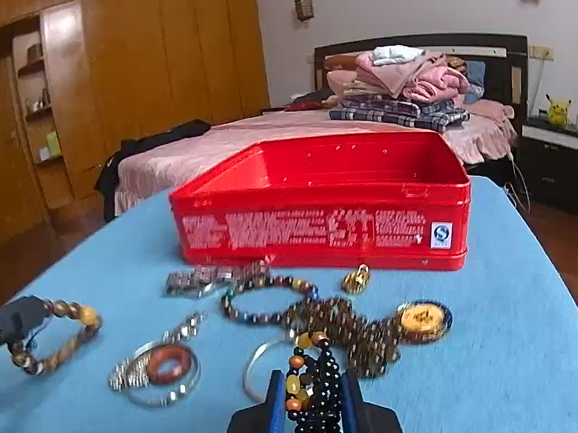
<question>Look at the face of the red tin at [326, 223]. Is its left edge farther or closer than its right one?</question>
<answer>farther</answer>
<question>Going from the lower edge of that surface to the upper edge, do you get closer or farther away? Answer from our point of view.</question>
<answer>closer</answer>
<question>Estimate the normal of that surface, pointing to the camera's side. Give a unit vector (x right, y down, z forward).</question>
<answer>x=-0.28, y=0.37, z=-0.89</answer>
